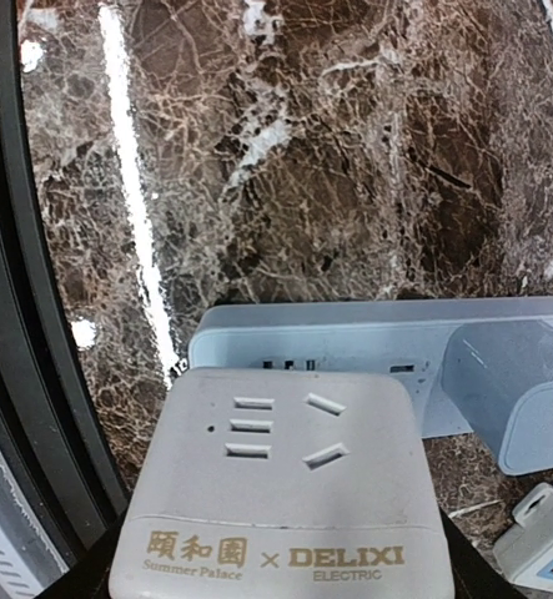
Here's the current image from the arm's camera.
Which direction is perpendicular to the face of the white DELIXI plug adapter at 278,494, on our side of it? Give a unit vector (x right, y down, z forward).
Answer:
(0.02, -0.85, -0.53)
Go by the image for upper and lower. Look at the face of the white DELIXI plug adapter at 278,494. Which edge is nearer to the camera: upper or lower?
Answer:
The lower edge.
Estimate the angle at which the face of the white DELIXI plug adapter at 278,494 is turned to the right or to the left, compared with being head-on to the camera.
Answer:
To the right by 1 deg.
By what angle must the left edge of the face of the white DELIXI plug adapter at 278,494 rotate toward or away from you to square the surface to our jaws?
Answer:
Turn it away from me by 2 deg.
